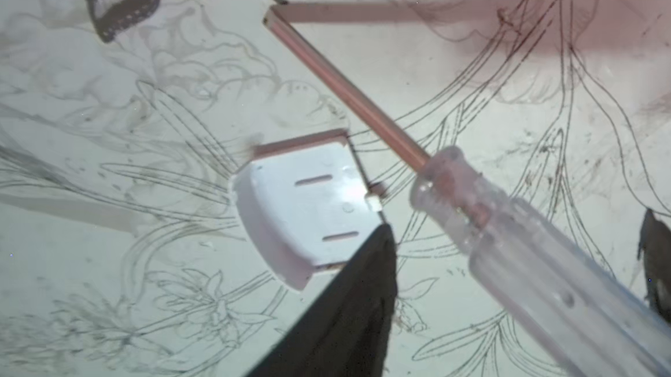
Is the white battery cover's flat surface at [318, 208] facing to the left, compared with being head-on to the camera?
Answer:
yes
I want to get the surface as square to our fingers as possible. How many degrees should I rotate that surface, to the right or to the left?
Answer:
turn it 5 deg right
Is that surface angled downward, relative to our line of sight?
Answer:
yes
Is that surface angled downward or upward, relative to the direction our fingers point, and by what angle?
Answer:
7 deg up
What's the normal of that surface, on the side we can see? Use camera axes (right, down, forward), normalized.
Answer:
x=-0.41, y=0.63, z=-0.66
